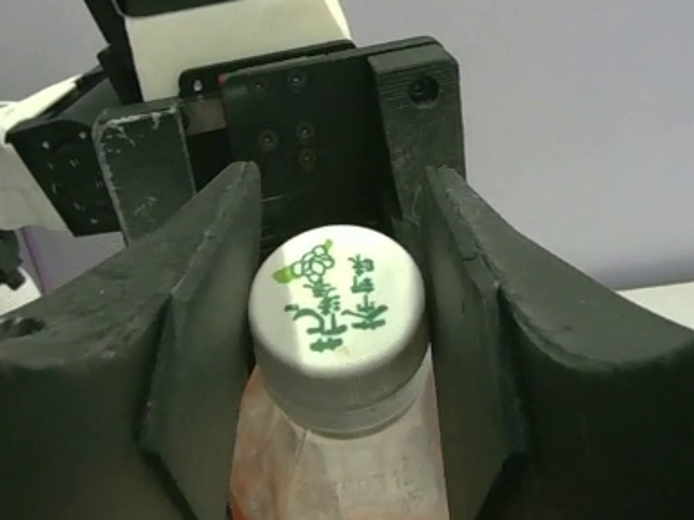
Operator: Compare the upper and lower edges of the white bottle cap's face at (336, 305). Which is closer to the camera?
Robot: The lower edge
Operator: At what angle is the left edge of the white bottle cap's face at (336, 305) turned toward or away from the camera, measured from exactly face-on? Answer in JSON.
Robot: {"direction": "away", "degrees": 6}
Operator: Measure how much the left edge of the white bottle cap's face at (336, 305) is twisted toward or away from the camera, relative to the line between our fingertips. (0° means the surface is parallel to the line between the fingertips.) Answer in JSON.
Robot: {"direction": "away", "degrees": 4}
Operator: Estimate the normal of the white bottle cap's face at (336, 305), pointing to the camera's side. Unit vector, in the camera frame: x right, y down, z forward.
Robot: x=-0.07, y=-0.54, z=-0.84
